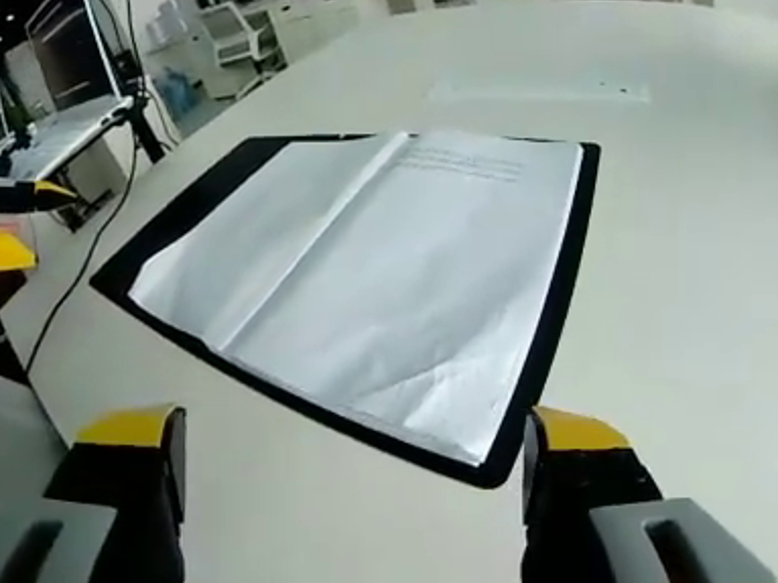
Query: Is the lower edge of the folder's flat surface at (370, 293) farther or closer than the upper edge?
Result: closer
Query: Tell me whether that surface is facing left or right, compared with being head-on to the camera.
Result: left
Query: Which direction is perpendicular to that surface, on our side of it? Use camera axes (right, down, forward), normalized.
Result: (-0.25, -0.69, -0.68)
